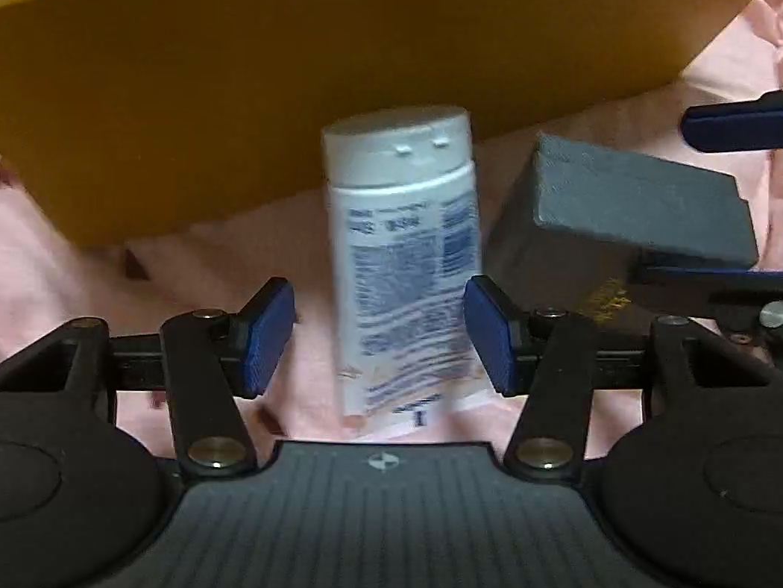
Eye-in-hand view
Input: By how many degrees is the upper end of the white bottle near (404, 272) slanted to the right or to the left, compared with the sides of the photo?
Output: Left by 3°
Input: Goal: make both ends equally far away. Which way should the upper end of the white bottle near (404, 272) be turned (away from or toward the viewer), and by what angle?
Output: Turn it away from the viewer by 37°
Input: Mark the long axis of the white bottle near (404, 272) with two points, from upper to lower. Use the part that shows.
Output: (394, 108) and (412, 435)
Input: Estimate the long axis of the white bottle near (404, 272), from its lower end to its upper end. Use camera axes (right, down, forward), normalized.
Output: x=-0.06, y=-0.82, z=-0.58
